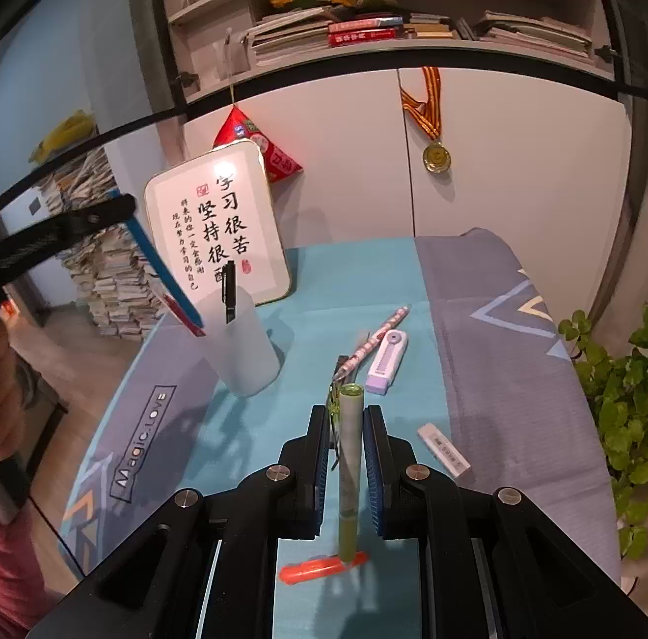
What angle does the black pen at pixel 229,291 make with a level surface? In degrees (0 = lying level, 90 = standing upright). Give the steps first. Ends: lower 231,323; upper 228,260
Axis, upper to lower (right, down, forward): (0.00, 0.98, 0.21)
Up: (-0.20, -0.74, -0.64)
Result: 59 degrees
